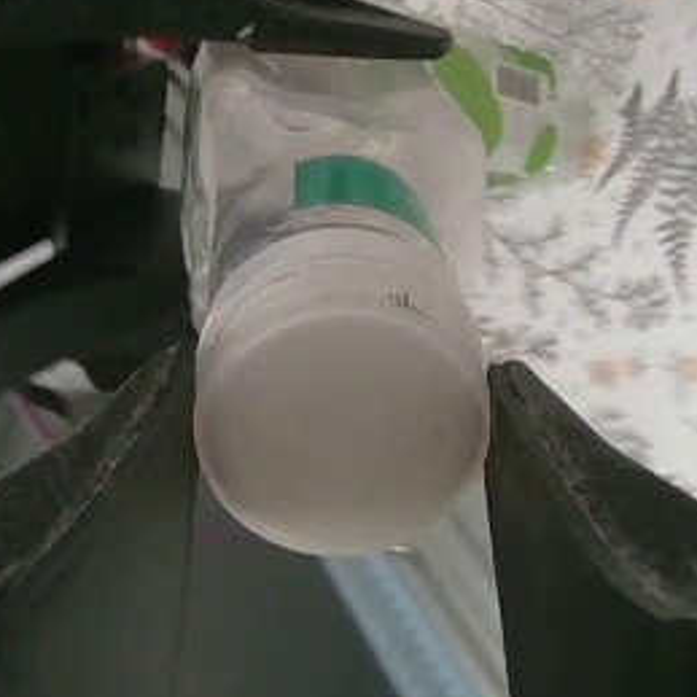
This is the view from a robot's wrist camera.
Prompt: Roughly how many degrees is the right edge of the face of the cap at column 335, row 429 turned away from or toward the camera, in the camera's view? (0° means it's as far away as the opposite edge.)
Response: 1° toward.

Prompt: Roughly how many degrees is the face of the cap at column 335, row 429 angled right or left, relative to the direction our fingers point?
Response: 1° right.

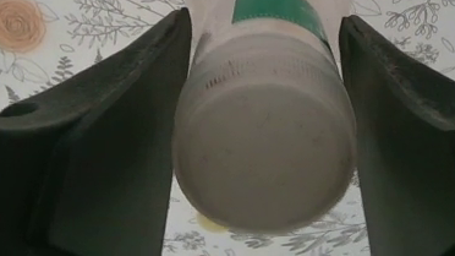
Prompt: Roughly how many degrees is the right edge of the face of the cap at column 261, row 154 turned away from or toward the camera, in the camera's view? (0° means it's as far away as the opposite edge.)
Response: 0°.

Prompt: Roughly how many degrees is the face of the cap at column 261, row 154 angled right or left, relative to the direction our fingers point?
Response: 1° right.

